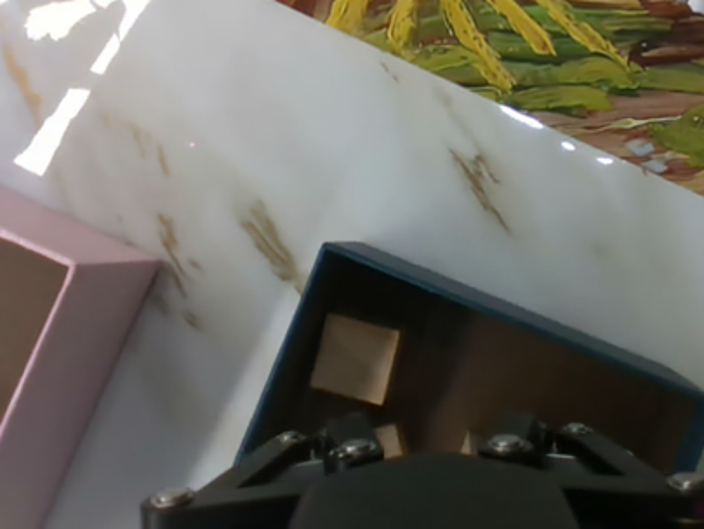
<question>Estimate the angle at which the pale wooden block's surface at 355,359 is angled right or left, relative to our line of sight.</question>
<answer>10° left</answer>
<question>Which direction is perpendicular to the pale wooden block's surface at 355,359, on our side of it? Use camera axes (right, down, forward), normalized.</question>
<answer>[-0.19, 0.03, -0.98]</answer>
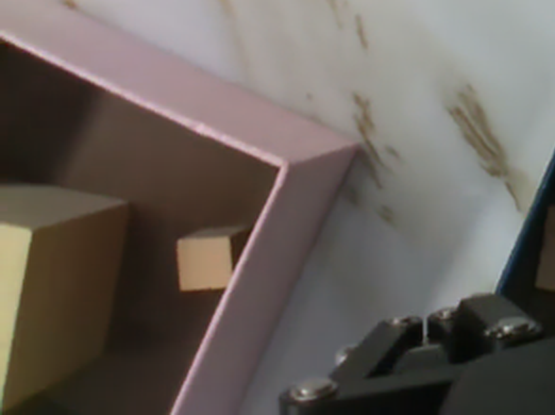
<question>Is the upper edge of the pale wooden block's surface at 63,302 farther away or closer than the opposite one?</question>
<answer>closer</answer>
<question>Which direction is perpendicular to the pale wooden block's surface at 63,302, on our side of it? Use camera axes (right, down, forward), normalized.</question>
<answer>[0.93, 0.19, -0.31]</answer>
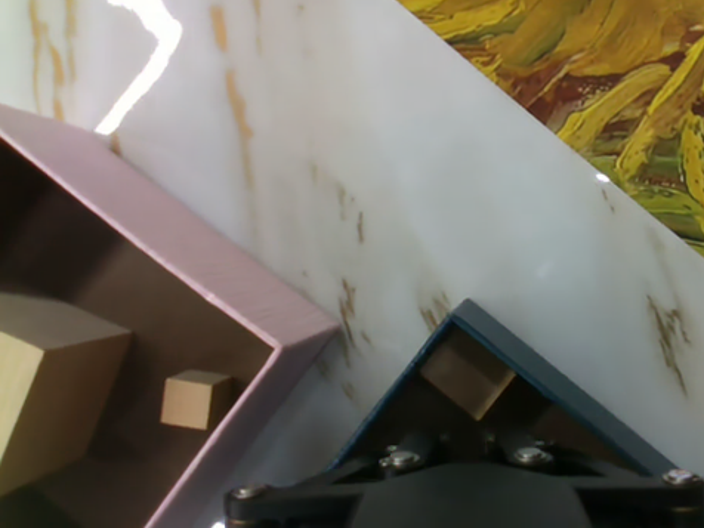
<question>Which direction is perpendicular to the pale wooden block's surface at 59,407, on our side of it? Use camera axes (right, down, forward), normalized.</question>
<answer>[0.91, 0.37, -0.19]</answer>
